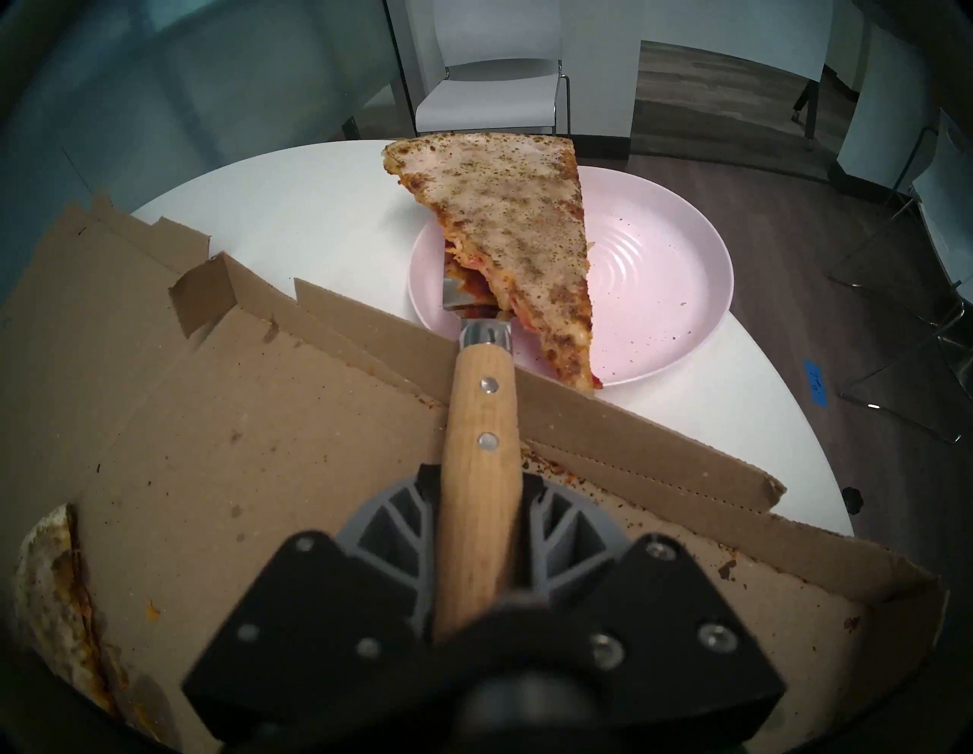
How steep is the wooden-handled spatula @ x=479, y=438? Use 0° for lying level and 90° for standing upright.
11°.

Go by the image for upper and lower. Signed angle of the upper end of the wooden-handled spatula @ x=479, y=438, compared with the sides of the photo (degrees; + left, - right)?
-1

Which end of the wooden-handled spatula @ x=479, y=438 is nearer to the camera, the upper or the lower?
Lower.

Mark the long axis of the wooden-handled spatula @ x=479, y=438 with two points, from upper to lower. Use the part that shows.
x=481, y=253 and x=477, y=642

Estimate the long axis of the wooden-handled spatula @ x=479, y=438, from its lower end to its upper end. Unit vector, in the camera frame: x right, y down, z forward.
(0.00, -0.69, 0.72)

